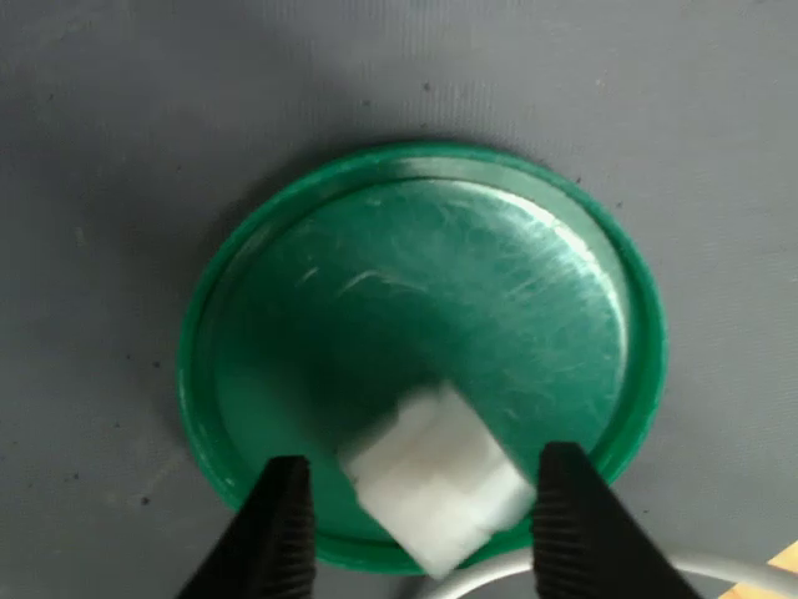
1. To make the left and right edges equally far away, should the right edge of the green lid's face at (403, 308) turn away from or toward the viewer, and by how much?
turn it toward the viewer by 2°
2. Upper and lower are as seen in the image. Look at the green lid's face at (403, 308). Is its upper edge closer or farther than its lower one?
closer
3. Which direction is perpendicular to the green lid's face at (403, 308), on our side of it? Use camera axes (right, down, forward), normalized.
x=0.03, y=0.41, z=-0.91
